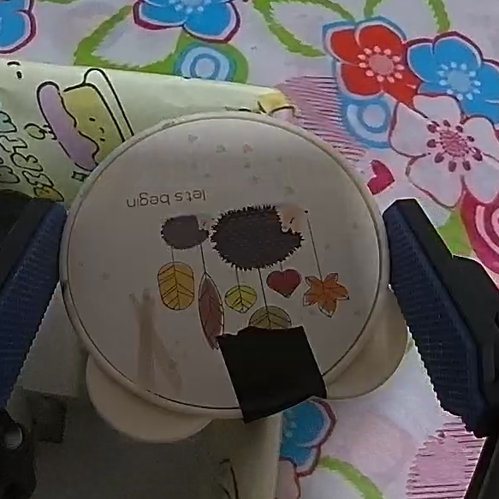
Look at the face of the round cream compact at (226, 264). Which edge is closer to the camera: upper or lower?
The lower edge
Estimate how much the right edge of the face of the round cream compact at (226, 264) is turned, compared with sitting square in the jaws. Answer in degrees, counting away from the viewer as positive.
-1
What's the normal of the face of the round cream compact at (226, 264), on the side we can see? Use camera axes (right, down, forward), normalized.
[0.03, -0.31, -0.95]
